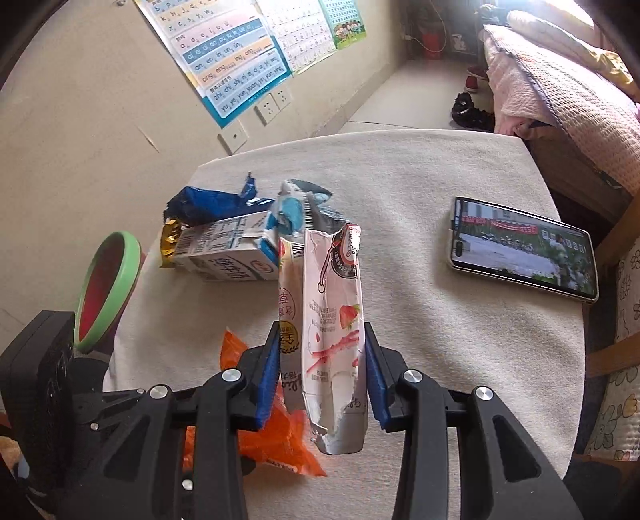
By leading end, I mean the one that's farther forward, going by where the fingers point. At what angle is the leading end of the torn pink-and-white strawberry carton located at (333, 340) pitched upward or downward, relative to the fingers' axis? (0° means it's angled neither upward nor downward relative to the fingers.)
52 deg up.
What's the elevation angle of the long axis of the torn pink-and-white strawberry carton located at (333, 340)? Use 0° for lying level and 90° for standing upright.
5 deg.
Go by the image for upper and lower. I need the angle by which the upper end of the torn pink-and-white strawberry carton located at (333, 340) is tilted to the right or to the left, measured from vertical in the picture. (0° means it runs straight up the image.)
1 deg left.
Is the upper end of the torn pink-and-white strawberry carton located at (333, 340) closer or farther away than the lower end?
Farther away.
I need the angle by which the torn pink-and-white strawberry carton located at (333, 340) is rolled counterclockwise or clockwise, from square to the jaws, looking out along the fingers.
1 deg CCW.
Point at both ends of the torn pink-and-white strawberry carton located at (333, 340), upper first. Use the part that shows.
(330, 224) and (335, 454)
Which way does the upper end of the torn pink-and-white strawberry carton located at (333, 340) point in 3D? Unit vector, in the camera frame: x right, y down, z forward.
[-0.01, -0.90, 0.44]
